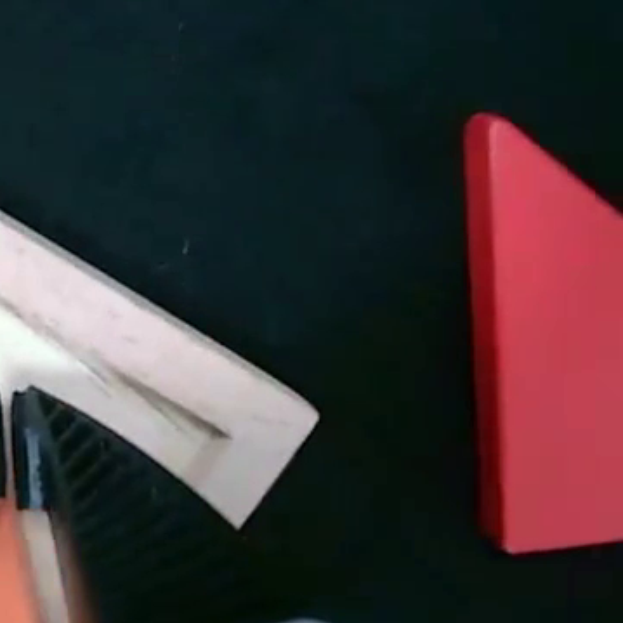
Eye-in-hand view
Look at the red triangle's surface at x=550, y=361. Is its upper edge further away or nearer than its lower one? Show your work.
Normal (right, down, forward): [0.32, 0.18, -0.93]
Result: nearer

